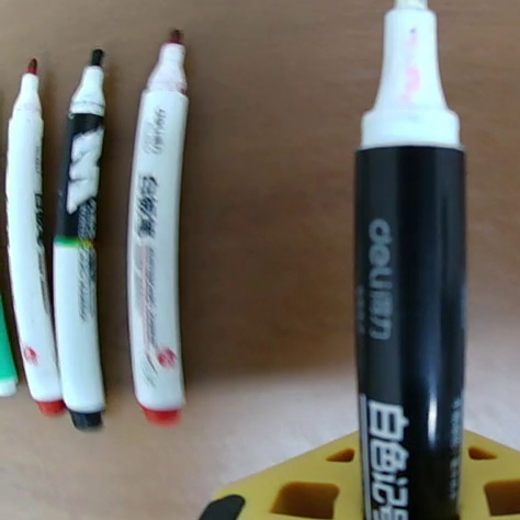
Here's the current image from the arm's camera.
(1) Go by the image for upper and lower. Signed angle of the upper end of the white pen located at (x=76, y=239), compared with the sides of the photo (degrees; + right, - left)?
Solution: 1
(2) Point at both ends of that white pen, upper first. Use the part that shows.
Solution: (x=100, y=49) and (x=92, y=429)
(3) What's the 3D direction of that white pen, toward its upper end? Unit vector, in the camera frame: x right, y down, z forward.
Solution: [0.01, -1.00, -0.01]
